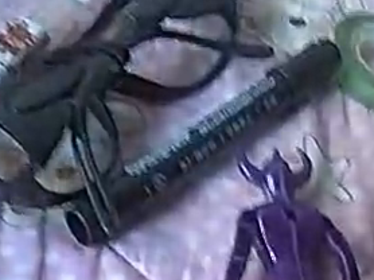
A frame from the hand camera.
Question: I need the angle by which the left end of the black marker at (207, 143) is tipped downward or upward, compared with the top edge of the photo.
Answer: downward by 35 degrees

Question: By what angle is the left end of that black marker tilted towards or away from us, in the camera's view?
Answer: towards us by 35 degrees

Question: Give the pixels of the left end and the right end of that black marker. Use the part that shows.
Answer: (73, 234) and (336, 48)

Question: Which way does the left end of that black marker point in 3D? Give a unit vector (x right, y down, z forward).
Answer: x=-0.70, y=0.46, z=-0.54

